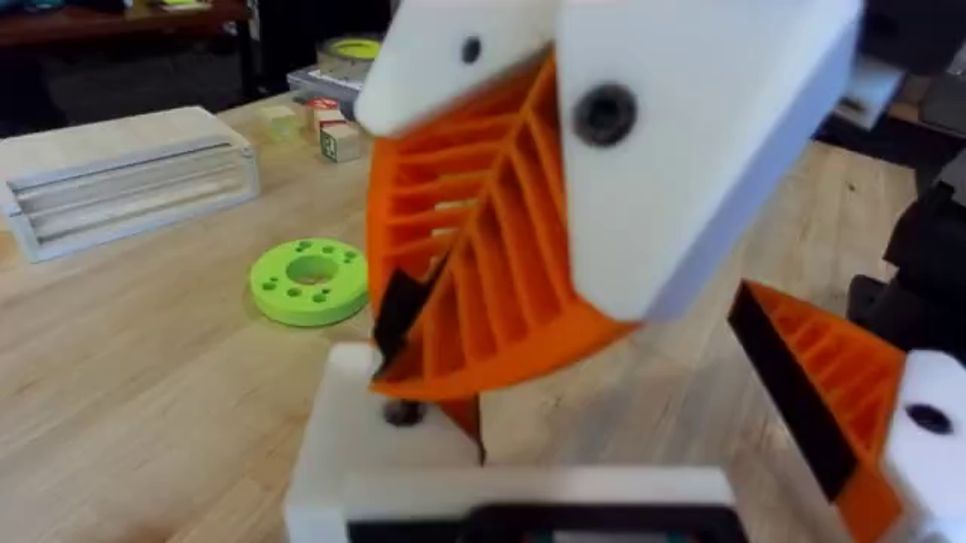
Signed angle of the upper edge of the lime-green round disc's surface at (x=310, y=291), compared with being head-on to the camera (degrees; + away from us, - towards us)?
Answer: 50
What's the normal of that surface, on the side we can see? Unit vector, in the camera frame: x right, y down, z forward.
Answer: (0.12, -0.79, -0.61)
